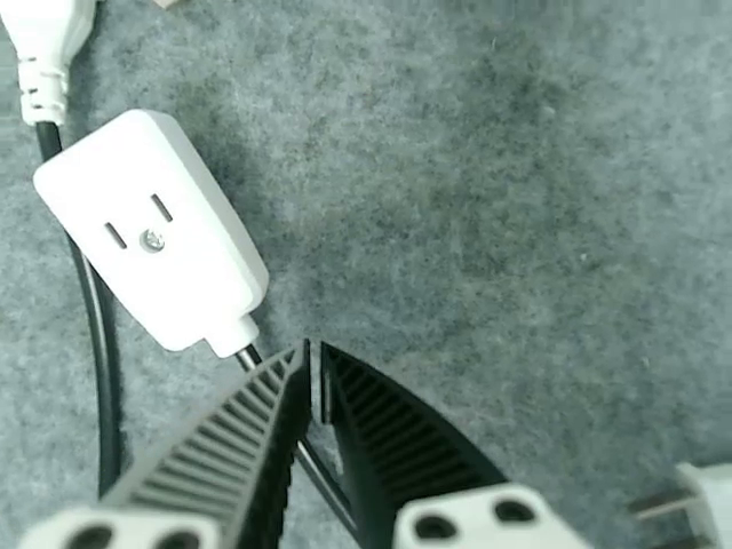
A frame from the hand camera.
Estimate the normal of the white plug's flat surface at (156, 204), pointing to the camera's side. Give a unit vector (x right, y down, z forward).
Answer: [0.06, 0.27, -0.96]
